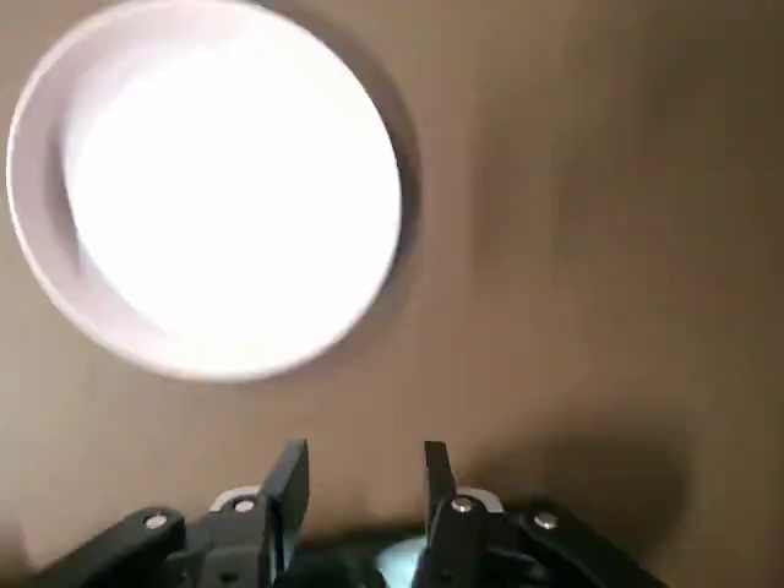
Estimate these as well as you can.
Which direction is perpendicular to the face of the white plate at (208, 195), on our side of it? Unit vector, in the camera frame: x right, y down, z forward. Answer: x=0.18, y=0.23, z=-0.96
